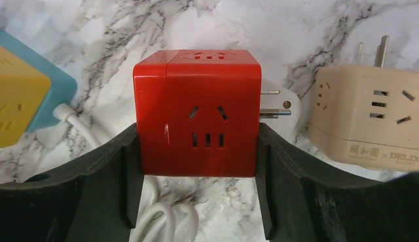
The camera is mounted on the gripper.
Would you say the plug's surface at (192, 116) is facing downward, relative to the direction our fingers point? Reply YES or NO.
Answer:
NO
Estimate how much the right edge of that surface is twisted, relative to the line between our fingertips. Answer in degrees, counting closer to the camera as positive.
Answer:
2
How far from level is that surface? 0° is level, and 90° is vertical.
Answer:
14 degrees.
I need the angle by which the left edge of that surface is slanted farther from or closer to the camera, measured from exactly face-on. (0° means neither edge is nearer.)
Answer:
Farther by 7 degrees.
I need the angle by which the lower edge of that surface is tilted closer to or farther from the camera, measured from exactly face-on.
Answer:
Farther by 23 degrees.
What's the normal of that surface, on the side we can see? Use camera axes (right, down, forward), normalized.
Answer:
(-0.05, 0.40, -0.92)
